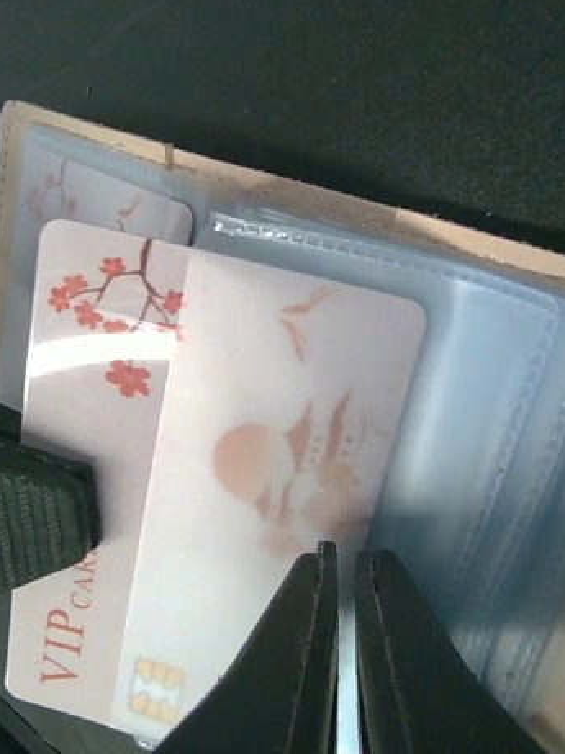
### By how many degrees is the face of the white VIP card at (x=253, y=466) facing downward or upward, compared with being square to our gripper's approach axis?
17 deg upward.

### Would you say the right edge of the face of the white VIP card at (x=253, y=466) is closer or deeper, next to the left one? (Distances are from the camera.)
Closer.

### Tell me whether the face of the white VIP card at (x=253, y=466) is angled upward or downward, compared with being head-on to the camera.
Downward.

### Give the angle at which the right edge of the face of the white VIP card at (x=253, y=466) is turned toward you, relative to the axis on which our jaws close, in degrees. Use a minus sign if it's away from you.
11

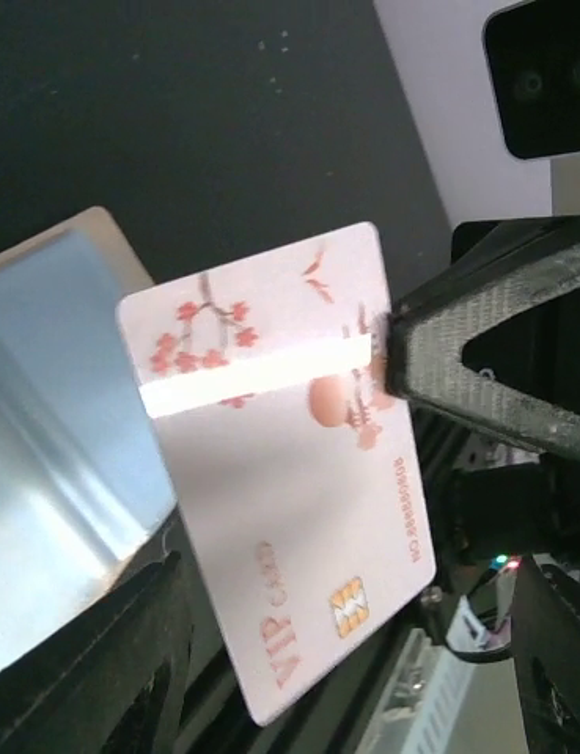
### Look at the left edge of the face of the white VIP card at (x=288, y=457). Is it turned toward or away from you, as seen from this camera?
Toward me.

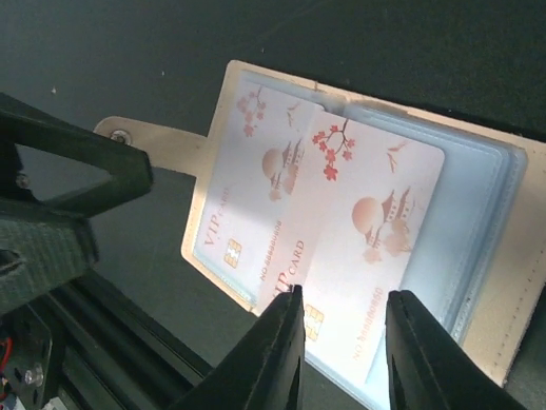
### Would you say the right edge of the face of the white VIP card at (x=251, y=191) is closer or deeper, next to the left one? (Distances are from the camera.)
Closer.

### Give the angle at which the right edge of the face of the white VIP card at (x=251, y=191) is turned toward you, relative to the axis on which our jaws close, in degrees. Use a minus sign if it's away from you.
37

